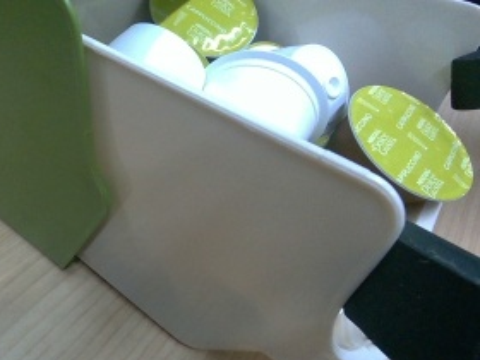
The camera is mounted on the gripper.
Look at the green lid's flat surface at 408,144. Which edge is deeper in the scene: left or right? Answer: The right edge.
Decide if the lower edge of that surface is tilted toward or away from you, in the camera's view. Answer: Toward me.
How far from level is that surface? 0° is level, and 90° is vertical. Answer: 20 deg.
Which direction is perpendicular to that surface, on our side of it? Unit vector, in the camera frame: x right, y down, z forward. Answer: (0.42, -0.47, -0.78)
